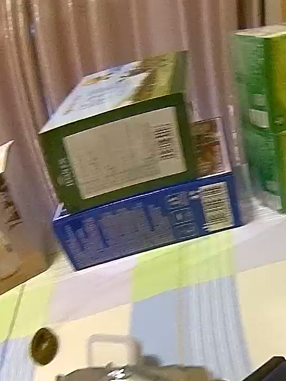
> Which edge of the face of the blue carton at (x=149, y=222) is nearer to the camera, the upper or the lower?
the upper edge
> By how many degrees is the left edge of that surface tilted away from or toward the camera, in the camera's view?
2° away from the camera
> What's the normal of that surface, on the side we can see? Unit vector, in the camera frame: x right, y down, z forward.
[-0.06, 0.47, -0.88]
